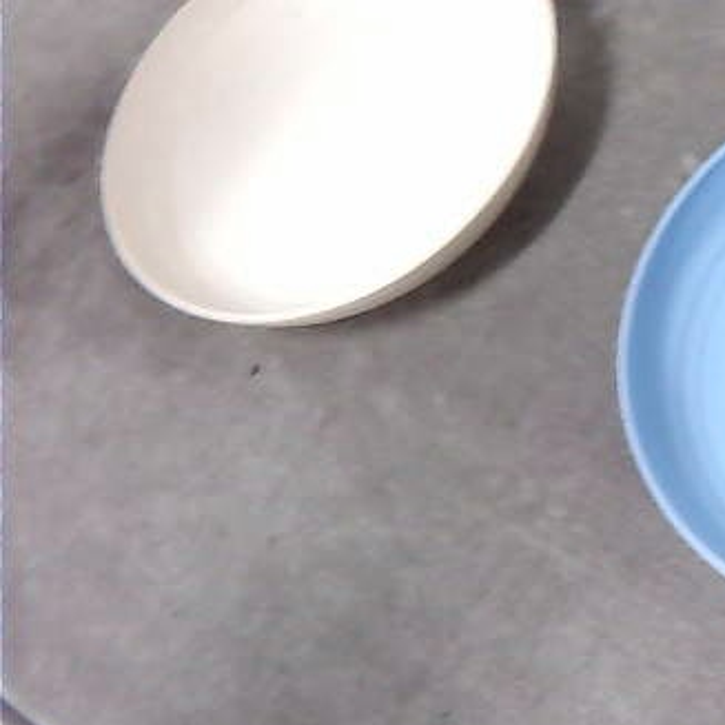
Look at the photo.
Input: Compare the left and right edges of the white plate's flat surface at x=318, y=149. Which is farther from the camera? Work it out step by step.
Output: Normal (right, down, forward): (-0.54, -0.46, -0.70)
Result: Left.
